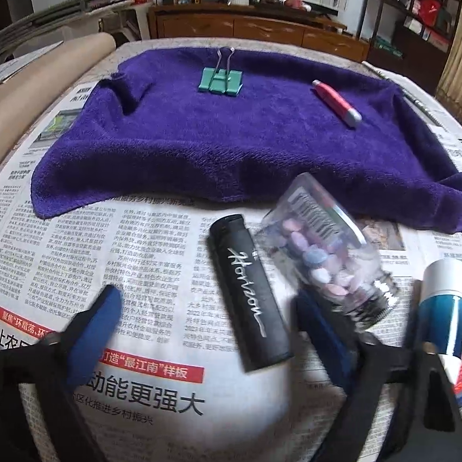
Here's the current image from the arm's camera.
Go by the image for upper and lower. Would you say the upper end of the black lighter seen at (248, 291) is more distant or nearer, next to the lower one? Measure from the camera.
More distant.
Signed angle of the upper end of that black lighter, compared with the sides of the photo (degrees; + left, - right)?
18
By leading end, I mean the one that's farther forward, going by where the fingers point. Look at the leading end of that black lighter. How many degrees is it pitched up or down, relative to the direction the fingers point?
Up by 44 degrees.
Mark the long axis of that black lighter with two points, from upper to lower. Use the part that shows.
(224, 217) and (271, 365)
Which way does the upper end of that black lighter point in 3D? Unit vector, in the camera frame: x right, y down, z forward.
(-0.28, -0.85, 0.45)
